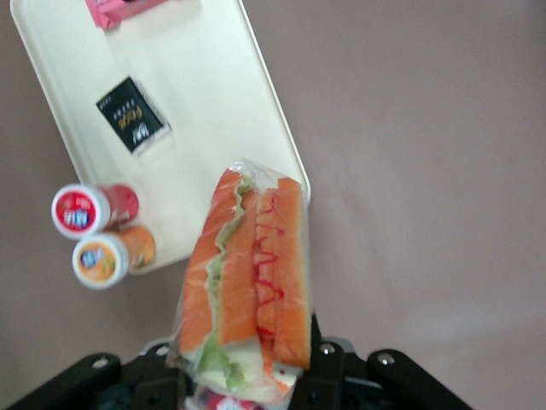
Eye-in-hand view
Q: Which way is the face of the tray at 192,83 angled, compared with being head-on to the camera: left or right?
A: Left.
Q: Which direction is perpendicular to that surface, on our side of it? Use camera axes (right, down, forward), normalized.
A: [-0.10, 0.10, -0.99]
